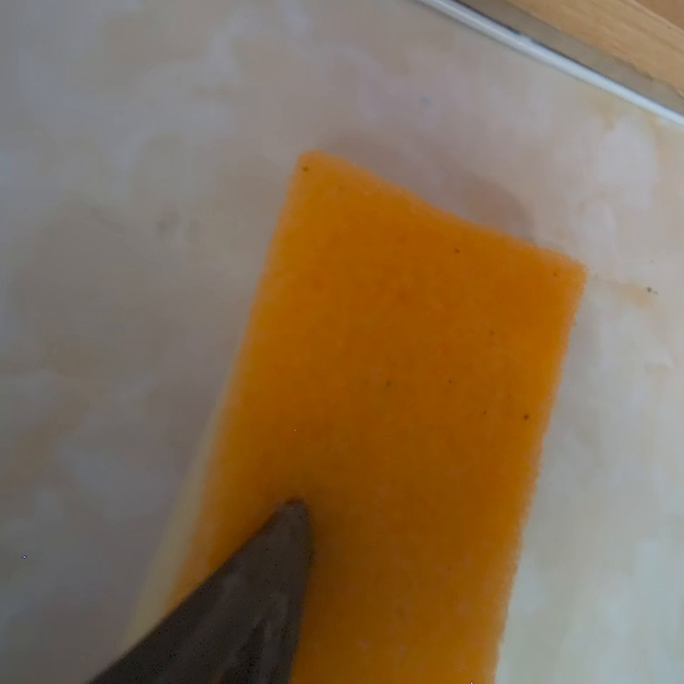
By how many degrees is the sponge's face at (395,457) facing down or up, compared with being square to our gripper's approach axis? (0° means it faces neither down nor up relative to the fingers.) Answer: 30° up.
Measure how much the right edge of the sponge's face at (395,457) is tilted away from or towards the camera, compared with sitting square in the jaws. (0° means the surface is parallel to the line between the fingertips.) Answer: 18° away from the camera.
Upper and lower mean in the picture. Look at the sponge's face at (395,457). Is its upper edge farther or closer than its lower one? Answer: Closer.
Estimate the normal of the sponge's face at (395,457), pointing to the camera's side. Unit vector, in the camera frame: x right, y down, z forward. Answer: [-0.02, 0.09, -1.00]
